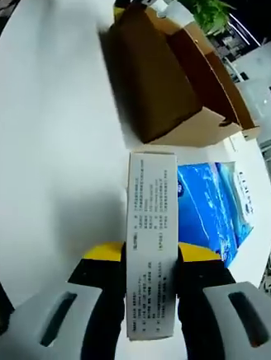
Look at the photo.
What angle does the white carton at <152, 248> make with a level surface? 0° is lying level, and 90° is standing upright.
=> 4 degrees
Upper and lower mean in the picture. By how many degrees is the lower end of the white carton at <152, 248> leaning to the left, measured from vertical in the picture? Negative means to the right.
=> -1
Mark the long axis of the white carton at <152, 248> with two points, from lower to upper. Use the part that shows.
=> <153, 340> and <150, 153>
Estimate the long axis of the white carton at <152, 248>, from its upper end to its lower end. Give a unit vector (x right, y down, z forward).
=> x=0.00, y=0.96, z=-0.26
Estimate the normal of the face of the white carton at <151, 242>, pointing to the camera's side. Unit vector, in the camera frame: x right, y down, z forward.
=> x=-0.01, y=-0.26, z=-0.97
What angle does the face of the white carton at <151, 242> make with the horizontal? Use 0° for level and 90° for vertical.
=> 37 degrees
